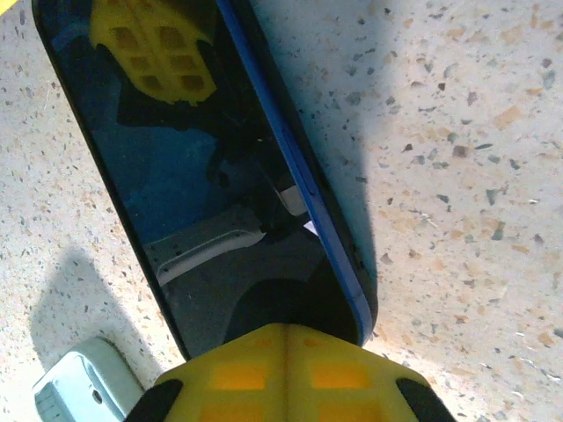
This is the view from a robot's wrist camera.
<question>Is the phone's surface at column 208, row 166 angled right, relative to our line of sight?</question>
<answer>no</answer>
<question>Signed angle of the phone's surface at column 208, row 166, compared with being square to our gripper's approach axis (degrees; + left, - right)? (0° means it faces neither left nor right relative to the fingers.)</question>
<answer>26</answer>
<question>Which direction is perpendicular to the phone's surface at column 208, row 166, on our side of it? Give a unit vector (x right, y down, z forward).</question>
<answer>[-0.43, 0.19, -0.88]</answer>
